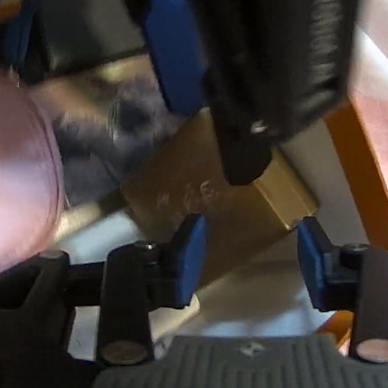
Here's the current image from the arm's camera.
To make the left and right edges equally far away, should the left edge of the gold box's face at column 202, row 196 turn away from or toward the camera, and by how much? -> Turn it toward the camera by 37 degrees
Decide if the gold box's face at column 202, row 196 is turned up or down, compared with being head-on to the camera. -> Down
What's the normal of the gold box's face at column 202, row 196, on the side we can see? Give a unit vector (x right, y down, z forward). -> x=-0.59, y=0.28, z=-0.76
